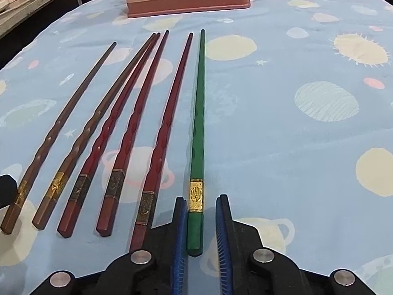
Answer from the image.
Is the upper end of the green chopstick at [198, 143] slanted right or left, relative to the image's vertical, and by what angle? Right by 2 degrees.
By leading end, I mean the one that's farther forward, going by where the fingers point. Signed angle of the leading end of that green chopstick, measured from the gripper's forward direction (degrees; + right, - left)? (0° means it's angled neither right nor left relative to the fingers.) 1
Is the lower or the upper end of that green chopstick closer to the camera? Lower.
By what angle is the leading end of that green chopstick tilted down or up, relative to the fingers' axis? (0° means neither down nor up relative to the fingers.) Up by 31 degrees.
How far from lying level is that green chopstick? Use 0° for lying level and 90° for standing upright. 0 degrees.
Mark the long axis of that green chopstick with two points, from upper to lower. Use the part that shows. [202, 29] and [194, 257]
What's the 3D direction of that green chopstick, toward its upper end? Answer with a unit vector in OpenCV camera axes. x=0.03, y=-0.74, z=0.67
